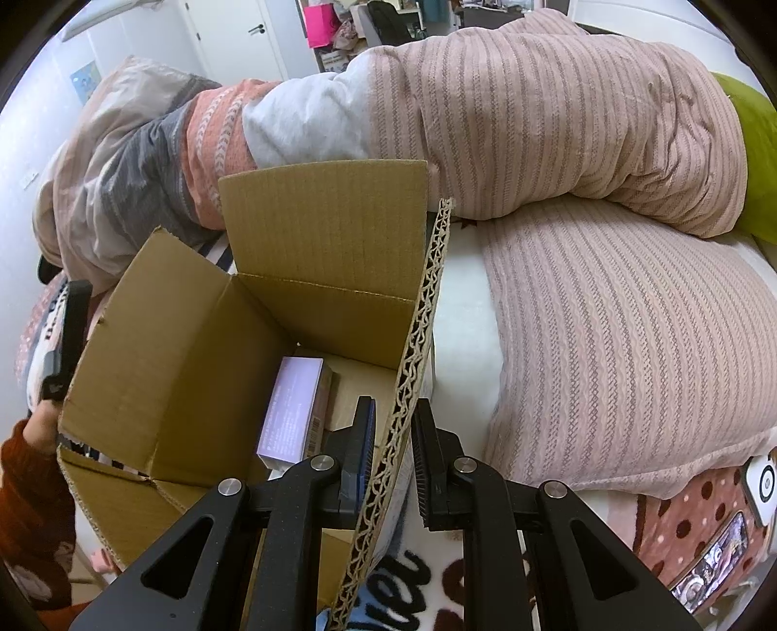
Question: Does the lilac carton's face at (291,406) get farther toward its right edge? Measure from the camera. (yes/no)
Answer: No.

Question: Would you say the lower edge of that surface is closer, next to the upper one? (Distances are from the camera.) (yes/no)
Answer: Yes.

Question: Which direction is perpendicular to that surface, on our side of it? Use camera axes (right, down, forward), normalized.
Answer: (-0.14, -0.53, -0.84)

